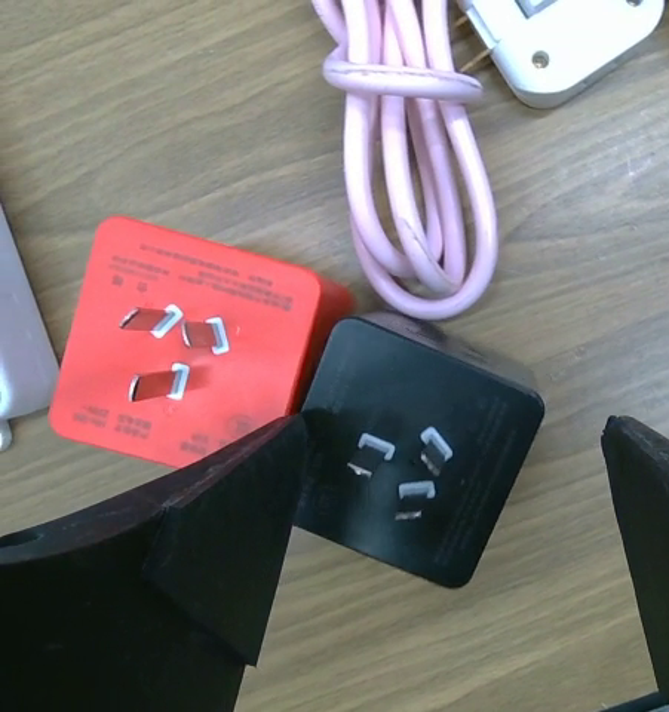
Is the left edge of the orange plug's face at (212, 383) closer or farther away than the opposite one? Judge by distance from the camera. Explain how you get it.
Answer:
Normal (right, down, forward): [-0.23, 0.04, -0.97]
Result: farther away
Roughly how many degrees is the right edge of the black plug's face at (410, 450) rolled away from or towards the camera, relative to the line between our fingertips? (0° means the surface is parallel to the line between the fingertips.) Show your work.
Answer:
Normal (right, down, forward): [-0.24, 0.07, -0.97]
Line between the fingertips: [0.97, -0.01, -0.24]
Result: 0 degrees
